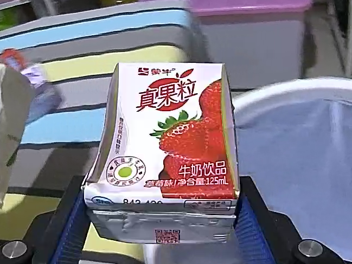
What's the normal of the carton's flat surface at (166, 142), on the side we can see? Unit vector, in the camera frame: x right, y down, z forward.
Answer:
[-0.02, -0.57, -0.82]
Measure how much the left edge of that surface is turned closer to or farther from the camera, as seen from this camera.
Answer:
3 deg farther from the camera.
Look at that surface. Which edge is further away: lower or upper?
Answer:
The upper edge.
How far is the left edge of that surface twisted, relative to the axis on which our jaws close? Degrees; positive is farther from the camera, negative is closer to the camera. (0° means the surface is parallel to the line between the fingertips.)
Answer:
3
